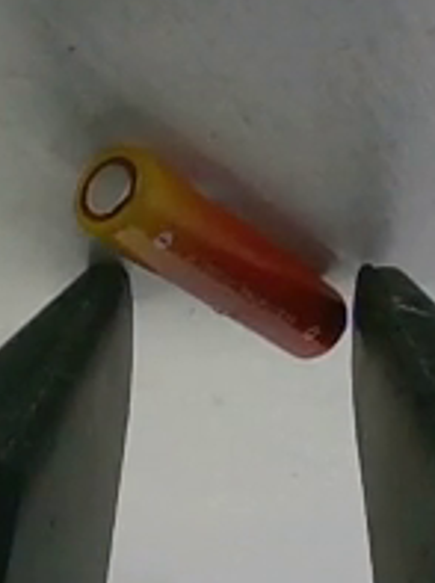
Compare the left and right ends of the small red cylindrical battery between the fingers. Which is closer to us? left
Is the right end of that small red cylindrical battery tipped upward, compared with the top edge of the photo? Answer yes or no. no
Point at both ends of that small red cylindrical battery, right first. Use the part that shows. (x=339, y=335) and (x=86, y=169)
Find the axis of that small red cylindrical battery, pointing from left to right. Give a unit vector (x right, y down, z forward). (0.61, 0.38, 0.70)
